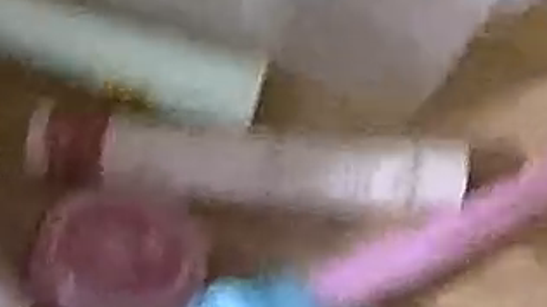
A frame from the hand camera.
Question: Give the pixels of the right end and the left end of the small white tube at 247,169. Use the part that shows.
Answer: 470,183 and 27,136

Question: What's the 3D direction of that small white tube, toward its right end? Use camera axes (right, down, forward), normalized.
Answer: (0.99, 0.10, -0.01)

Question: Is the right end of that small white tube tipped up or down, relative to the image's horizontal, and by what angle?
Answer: 6 degrees down

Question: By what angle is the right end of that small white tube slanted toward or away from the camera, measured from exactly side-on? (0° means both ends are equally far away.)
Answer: 2 degrees toward

